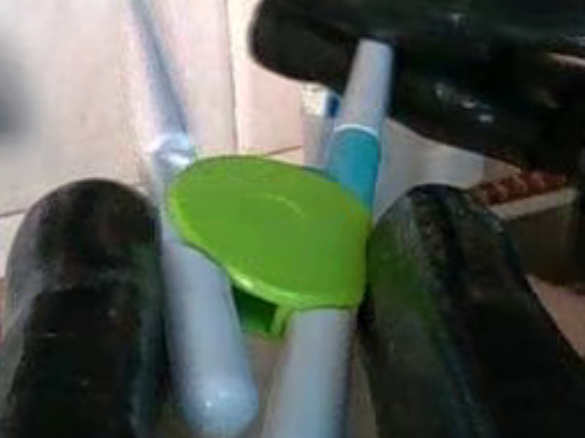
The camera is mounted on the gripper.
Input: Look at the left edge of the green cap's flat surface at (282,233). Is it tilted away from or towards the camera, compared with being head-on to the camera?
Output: Towards the camera.
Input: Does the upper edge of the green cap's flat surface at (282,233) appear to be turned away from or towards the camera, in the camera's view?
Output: Away from the camera.
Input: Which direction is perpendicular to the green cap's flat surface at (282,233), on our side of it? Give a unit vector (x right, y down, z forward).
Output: (0.25, -0.76, -0.60)
